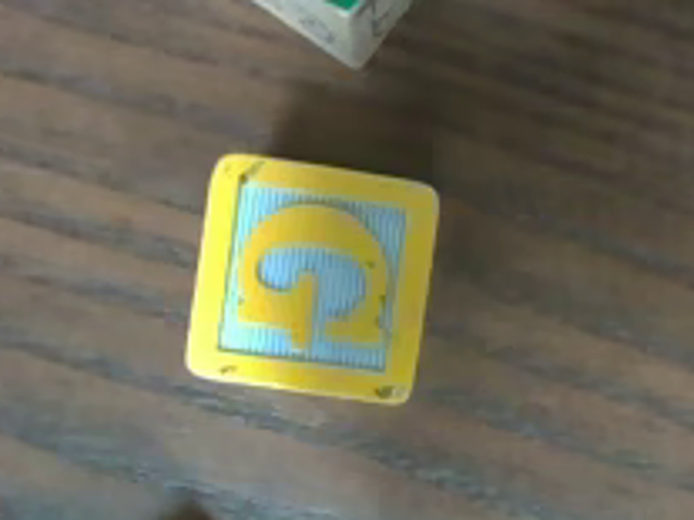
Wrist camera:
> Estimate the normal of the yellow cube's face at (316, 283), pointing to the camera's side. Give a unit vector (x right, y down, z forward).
(-0.07, -0.06, -1.00)
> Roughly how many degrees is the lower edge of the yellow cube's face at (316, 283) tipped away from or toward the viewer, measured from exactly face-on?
toward by 2°
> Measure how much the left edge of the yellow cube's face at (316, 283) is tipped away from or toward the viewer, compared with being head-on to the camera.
away by 6°
